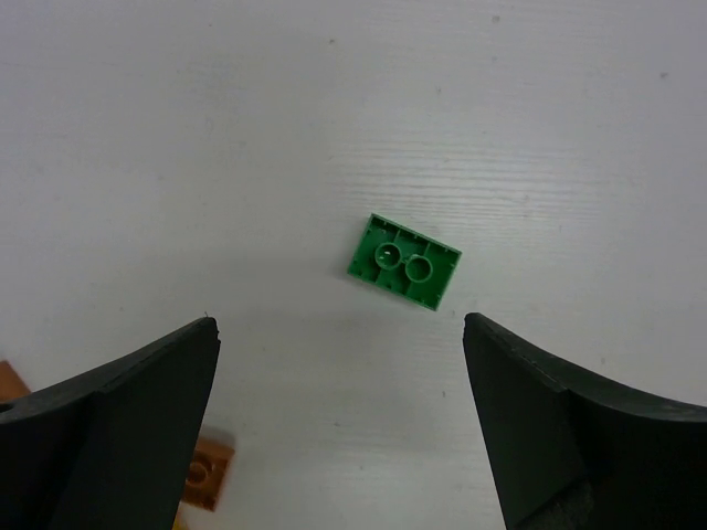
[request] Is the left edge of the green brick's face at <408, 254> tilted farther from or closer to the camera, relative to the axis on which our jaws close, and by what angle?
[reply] Farther from the camera by 11°
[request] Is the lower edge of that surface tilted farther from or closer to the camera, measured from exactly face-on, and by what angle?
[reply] Closer to the camera by 3°
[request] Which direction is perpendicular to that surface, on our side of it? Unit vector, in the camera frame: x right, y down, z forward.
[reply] x=-0.20, y=-0.02, z=-0.98
